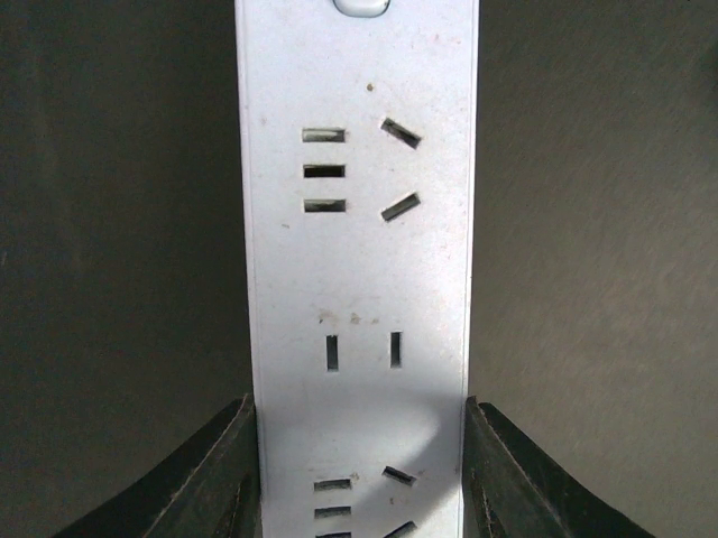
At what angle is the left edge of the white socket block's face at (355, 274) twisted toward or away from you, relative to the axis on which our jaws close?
7° toward me
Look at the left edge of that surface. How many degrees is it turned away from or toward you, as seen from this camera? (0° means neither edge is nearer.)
6° toward me
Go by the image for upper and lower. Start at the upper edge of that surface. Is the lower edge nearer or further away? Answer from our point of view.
further away
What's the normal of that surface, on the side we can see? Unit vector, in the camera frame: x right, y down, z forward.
x=0.11, y=0.14, z=-0.98
